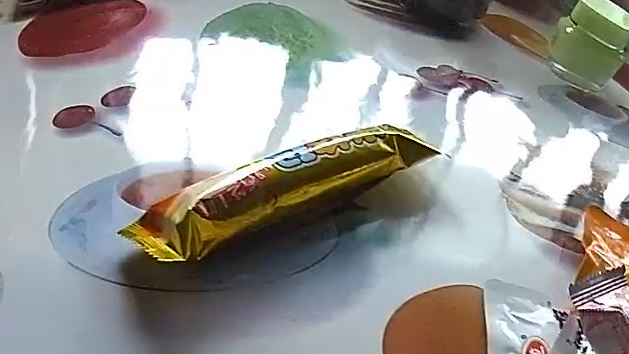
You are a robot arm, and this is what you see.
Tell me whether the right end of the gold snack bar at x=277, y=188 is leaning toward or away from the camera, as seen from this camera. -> Away
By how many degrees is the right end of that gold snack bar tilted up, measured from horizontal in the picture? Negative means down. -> 21
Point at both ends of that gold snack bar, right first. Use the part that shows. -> x=434, y=135 and x=127, y=255
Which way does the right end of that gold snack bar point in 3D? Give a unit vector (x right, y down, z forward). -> [0.80, -0.28, 0.53]
